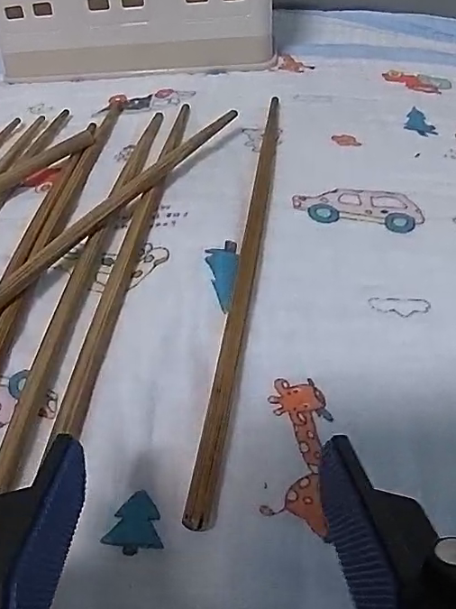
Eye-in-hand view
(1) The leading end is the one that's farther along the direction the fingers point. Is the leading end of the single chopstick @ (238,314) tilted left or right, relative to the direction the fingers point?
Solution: Right
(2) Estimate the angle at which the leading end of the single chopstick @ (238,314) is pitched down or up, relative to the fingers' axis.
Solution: 34° up
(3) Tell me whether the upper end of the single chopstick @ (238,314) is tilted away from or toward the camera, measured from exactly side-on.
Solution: Away
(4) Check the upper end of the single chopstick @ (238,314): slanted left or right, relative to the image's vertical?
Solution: Right
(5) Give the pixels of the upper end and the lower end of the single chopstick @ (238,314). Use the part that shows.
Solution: (277,97) and (195,531)
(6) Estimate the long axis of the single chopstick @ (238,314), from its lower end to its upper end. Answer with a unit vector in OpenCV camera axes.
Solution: [0.15, -0.74, 0.66]
